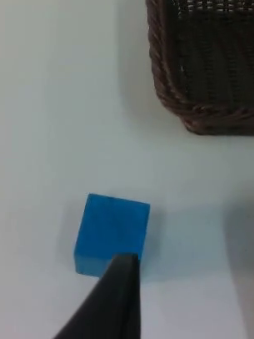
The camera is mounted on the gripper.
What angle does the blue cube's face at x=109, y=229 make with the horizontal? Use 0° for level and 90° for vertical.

2 deg

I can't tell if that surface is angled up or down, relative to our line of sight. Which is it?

Up

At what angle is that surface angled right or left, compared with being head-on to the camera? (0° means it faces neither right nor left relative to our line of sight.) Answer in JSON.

{"direction": "right", "degrees": 1}

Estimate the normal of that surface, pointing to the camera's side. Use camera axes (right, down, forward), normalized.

[0.04, -0.45, -0.89]

